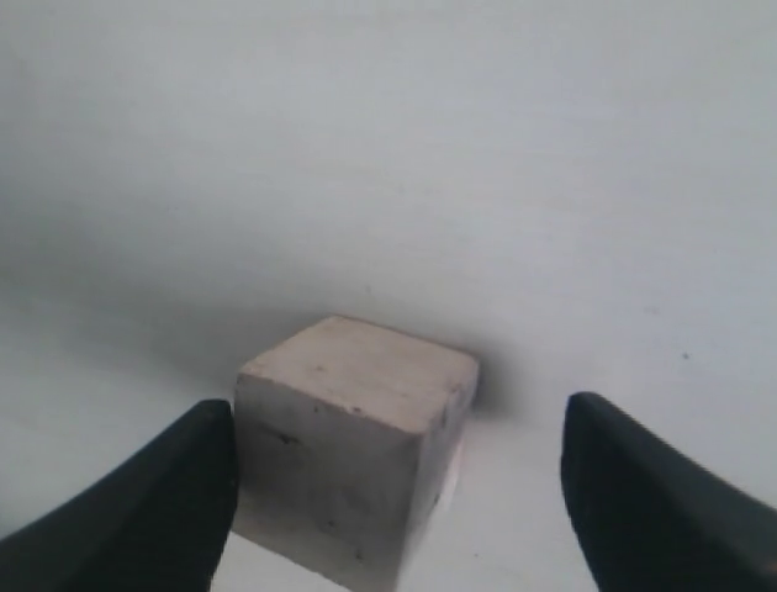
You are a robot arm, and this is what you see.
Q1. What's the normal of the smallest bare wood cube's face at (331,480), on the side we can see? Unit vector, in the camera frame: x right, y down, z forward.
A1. x=-0.38, y=0.26, z=-0.89

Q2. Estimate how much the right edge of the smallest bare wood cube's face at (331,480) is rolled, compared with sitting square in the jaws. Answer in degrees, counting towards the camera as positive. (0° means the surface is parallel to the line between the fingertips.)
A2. 23

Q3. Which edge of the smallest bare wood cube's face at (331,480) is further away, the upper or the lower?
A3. Lower.

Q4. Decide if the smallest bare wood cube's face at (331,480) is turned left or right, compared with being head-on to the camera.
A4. Left.

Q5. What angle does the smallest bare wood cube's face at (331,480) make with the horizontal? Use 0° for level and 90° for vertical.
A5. 1 degree.

